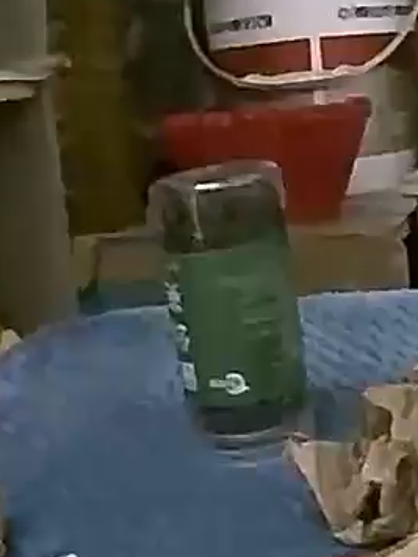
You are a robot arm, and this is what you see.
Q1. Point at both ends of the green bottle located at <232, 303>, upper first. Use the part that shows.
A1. <216, 164> and <250, 442>

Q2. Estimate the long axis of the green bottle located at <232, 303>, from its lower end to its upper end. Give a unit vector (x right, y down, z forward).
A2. (-0.13, -0.97, -0.21)

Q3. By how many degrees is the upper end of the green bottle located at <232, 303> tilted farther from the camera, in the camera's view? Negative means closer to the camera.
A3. -14

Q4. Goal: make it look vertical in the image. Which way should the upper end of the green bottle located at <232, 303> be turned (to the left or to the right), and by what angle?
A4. Turn it right by 7 deg.

